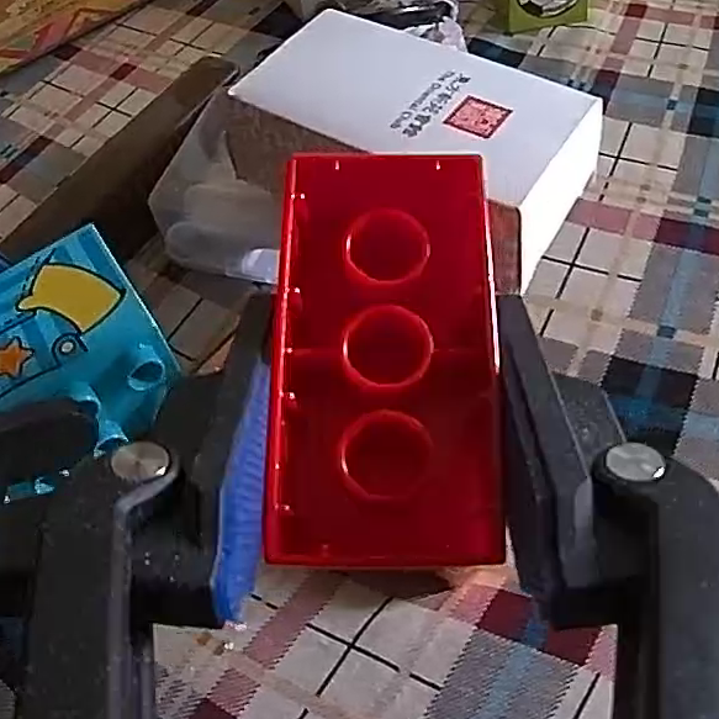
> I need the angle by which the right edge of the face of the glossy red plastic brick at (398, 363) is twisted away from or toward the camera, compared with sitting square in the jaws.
toward the camera by 6°
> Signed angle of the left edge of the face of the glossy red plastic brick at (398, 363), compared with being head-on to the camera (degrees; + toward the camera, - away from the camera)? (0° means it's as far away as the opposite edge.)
-5
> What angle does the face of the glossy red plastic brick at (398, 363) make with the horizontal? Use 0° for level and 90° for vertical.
20°
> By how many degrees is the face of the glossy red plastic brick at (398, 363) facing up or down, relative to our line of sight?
up by 14°
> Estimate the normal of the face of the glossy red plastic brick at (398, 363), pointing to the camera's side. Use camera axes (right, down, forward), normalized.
x=-0.13, y=-0.25, z=-0.96
